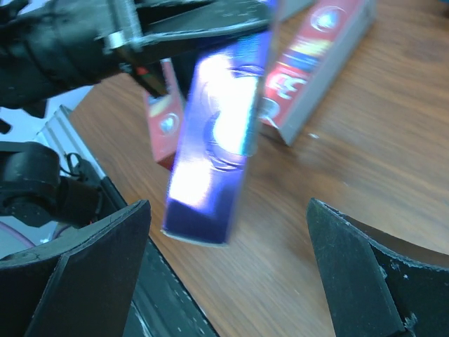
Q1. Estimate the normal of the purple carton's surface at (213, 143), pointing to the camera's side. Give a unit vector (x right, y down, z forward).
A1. (-0.22, -0.13, -0.97)

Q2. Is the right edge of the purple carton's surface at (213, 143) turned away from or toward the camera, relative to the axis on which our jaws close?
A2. toward the camera

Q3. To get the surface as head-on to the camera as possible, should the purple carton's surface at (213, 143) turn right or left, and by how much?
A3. turn it 15 degrees right

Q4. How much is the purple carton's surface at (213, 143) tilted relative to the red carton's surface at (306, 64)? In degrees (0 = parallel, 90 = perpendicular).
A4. 21 degrees

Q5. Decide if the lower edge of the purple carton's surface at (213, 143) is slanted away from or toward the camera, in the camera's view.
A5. toward the camera

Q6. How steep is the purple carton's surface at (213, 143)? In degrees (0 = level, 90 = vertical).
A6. 21 degrees

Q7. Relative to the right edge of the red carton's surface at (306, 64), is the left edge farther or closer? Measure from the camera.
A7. farther

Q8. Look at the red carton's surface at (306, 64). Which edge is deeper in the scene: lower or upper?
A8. the upper edge

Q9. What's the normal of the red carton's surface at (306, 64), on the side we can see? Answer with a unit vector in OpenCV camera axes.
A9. (-0.45, -0.37, -0.81)

